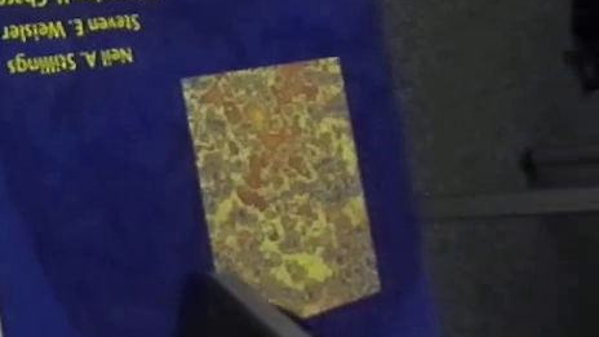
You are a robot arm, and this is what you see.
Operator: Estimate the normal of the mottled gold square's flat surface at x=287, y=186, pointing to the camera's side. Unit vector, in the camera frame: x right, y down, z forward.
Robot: x=0.84, y=-0.11, z=-0.52
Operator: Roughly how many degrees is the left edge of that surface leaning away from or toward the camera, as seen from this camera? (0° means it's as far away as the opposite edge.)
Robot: 58 deg toward the camera
